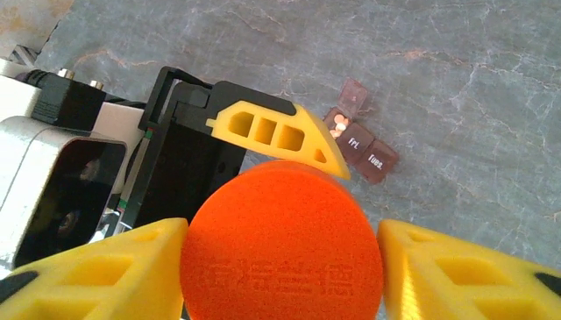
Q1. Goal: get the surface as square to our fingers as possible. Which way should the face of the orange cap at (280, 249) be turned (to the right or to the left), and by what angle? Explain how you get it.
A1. Normal (right, down, forward): (-0.08, 0.02, -1.00)
Fingers: (0.01, -0.57, 0.82)
Result: turn it 5 degrees right

